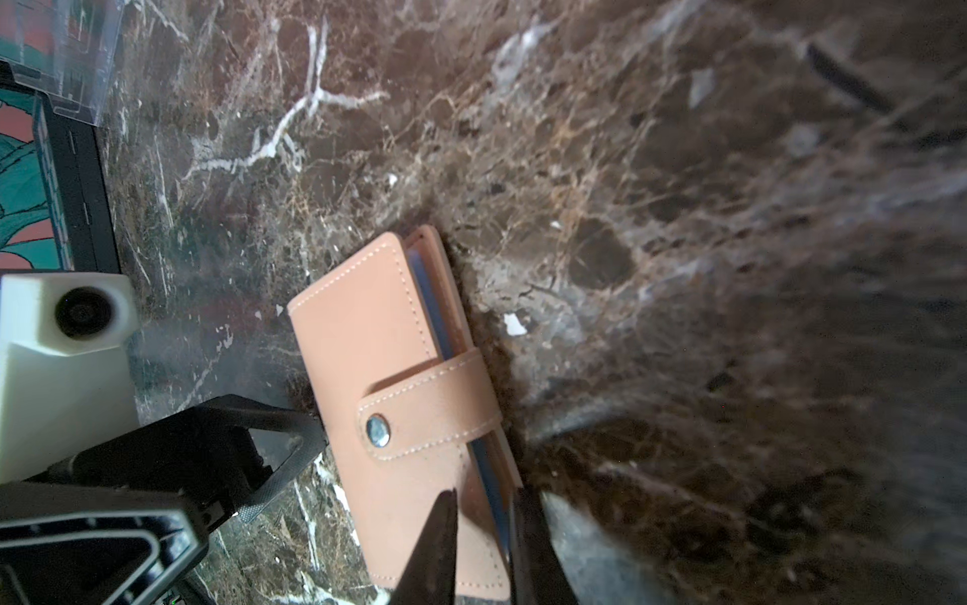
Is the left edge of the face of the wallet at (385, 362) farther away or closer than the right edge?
farther away
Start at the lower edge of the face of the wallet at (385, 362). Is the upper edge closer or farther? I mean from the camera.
closer
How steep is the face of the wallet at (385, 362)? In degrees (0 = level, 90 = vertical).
5°
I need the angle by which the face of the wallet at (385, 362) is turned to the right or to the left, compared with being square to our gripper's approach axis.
33° to the left
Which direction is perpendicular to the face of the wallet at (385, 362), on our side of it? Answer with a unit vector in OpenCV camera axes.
x=-0.51, y=0.08, z=-0.86
